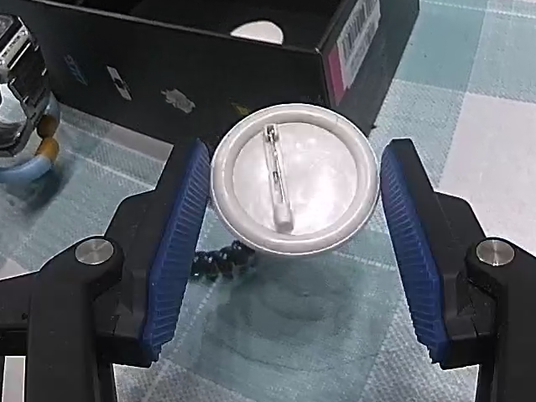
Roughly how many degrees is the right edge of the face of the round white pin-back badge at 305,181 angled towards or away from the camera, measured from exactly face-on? towards by 4 degrees
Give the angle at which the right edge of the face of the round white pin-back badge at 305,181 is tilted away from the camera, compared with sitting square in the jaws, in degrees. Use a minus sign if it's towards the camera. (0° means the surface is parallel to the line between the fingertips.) -5
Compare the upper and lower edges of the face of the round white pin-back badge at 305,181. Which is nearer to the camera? lower
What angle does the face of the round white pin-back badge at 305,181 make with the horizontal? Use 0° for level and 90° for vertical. 13 degrees
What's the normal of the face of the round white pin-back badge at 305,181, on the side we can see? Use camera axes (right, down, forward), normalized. x=-0.12, y=-0.33, z=-0.94
